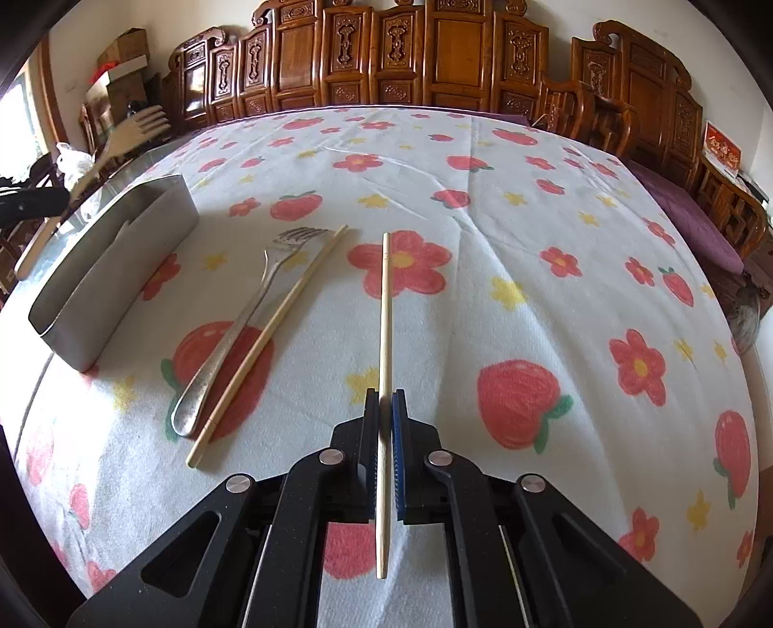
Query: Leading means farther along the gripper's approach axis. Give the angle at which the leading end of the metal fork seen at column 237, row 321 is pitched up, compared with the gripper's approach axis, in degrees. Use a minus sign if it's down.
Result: 39
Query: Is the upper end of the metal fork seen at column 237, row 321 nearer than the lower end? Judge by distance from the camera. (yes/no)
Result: no
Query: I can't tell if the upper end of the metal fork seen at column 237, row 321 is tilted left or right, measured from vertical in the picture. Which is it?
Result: right
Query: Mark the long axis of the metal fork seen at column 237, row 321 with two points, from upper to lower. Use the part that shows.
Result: column 310, row 216 and column 179, row 435
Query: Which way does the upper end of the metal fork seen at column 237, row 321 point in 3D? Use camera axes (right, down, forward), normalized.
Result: x=0.24, y=-0.76, z=0.61
